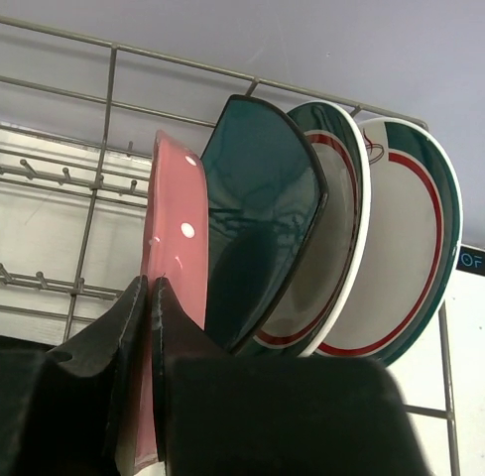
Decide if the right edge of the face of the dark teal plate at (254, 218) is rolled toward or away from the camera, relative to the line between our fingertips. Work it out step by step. Normal (right, down, forward): [-0.83, -0.20, -0.51]
Line between the fingertips: [0.98, 0.01, 0.19]
Result: toward the camera
